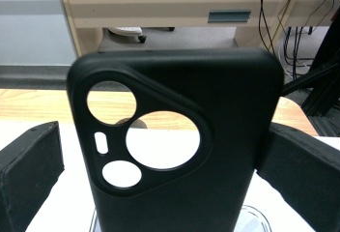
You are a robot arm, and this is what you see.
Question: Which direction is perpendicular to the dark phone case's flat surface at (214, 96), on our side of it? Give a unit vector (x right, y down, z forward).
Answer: [0.10, 0.49, -0.86]

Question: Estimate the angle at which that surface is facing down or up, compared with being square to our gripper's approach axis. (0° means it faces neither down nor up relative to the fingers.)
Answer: Down by 12 degrees.

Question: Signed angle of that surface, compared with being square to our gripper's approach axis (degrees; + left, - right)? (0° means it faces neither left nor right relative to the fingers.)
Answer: 1

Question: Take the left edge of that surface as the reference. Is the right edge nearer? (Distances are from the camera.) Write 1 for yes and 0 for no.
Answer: 0

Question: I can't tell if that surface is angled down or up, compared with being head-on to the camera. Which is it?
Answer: Down.

